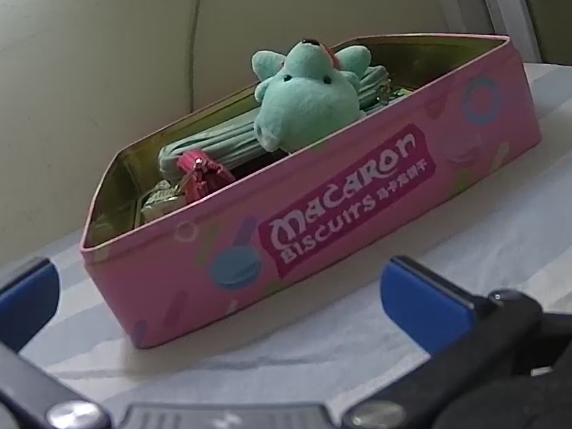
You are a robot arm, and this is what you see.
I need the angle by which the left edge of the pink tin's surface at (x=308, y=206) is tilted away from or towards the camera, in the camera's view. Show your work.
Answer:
Normal (right, down, forward): [0.24, 0.32, -0.92]
Result: Towards the camera by 17°.
